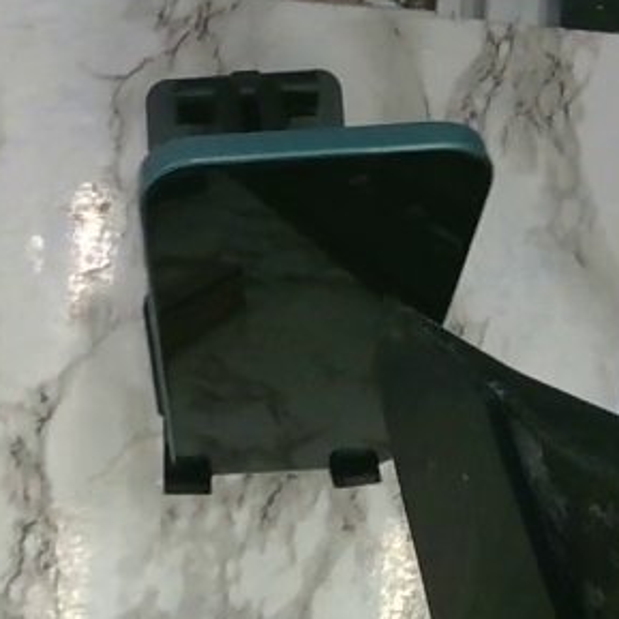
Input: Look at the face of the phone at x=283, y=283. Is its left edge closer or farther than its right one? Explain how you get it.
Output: Normal (right, down, forward): (0.14, 0.83, -0.53)
Result: closer
